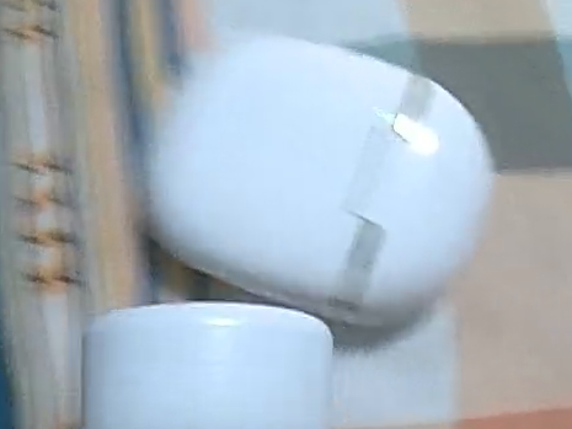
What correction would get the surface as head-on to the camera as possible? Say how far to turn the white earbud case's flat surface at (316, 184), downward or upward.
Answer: Turn it 18° down
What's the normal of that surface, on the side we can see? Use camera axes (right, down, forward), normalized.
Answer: (-0.01, -0.27, -0.96)
